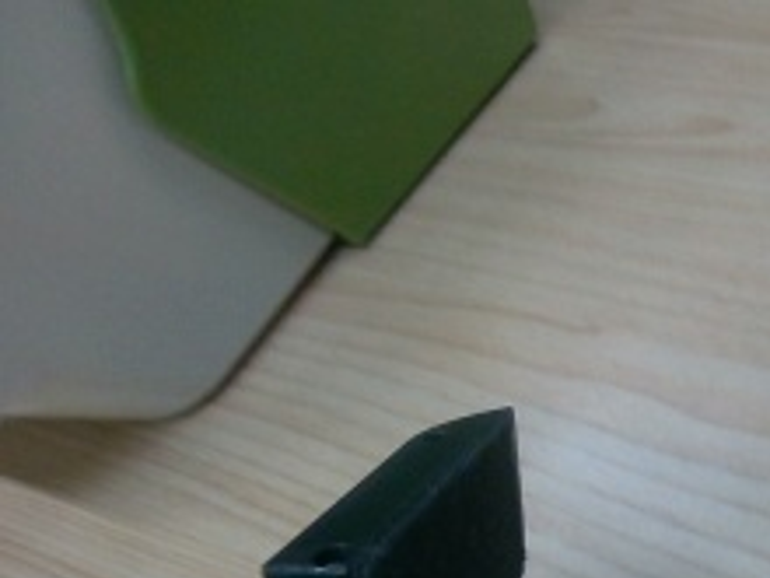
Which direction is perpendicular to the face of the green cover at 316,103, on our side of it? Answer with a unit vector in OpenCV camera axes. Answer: [0.75, 0.16, -0.65]
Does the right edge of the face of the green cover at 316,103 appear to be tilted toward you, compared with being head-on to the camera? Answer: No.
